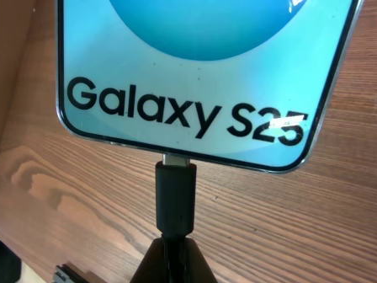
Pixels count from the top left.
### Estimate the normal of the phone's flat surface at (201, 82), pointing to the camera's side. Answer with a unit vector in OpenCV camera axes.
x=-0.11, y=0.27, z=-0.96

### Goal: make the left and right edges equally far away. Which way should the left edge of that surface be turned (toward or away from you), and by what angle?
Turn it toward me by 4 degrees

